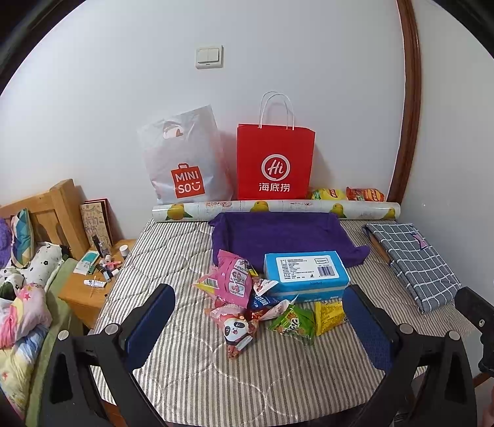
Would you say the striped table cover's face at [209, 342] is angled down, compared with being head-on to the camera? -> no
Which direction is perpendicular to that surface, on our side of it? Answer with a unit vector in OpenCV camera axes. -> x=0.02, y=-0.87, z=-0.48
